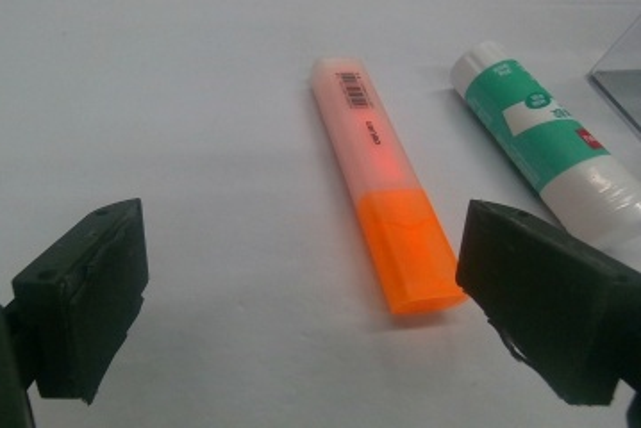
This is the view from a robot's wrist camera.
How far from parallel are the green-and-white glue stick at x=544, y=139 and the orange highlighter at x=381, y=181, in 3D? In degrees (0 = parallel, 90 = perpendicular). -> 6°
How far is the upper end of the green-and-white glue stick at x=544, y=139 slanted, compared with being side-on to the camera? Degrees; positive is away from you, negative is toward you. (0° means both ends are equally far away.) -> 24
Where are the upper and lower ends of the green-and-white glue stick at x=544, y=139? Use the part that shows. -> x=469, y=51 and x=629, y=238
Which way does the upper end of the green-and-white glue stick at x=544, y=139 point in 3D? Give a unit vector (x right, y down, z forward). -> x=-0.33, y=-0.83, z=0.46
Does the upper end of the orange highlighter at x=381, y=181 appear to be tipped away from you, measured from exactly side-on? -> Yes
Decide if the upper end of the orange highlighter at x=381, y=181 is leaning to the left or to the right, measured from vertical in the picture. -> To the left
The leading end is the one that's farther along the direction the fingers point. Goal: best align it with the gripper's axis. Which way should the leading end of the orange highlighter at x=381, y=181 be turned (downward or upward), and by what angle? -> Turn it 39° downward
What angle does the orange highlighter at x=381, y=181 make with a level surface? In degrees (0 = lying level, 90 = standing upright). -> 0°
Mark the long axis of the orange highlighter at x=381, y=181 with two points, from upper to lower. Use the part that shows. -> x=328, y=55 and x=435, y=311
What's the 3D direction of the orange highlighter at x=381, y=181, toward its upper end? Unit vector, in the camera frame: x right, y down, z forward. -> x=-0.24, y=-0.82, z=0.52
